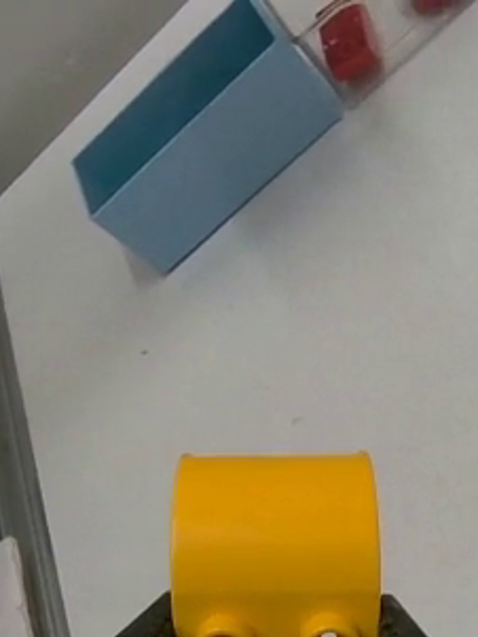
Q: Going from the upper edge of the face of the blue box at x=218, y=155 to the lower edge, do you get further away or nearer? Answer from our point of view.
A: further away
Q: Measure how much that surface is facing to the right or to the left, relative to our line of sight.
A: 19 degrees right
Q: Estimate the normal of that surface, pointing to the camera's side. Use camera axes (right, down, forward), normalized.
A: [0.30, 0.63, -0.71]
